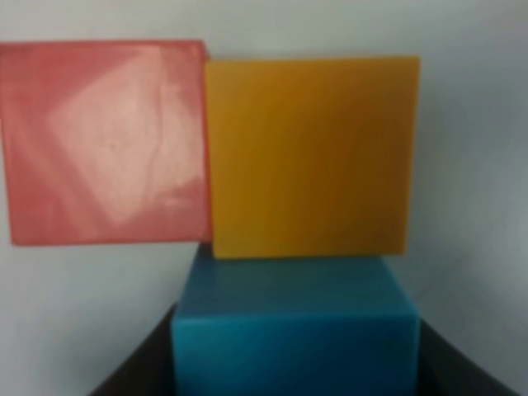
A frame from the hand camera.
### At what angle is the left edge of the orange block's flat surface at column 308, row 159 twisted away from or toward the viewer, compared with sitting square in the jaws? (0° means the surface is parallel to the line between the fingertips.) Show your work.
Normal (right, down, forward): [0.03, 0.13, -0.99]
Line between the fingertips: [1.00, -0.01, 0.00]
Result: 1 degree toward

